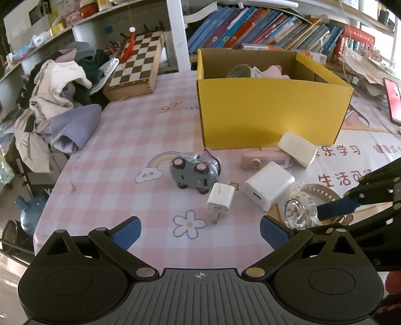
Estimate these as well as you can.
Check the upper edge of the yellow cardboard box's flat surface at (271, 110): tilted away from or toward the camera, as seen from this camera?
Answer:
Toward
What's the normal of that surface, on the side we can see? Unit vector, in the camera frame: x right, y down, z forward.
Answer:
x=0.01, y=0.73, z=-0.69
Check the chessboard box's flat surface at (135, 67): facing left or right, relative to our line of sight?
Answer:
Left
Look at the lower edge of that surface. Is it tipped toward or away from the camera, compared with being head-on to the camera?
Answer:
Toward
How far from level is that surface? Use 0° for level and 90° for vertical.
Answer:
25°
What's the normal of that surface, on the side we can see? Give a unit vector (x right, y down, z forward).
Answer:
x=-0.10, y=-0.32, z=-0.94
